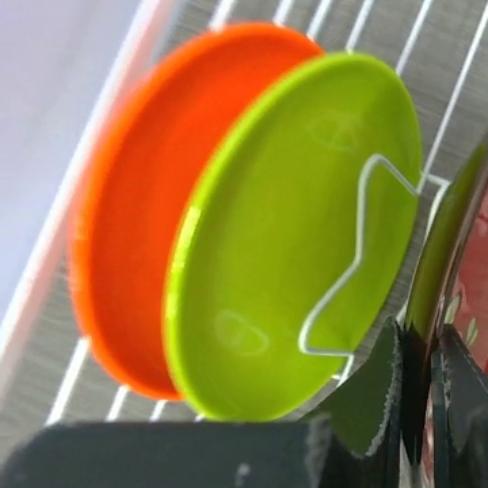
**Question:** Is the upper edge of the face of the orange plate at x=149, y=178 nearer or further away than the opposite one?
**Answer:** nearer

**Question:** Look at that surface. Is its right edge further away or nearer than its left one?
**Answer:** further away

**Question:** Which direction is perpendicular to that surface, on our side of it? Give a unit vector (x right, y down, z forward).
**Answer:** (0.56, 0.30, -0.78)

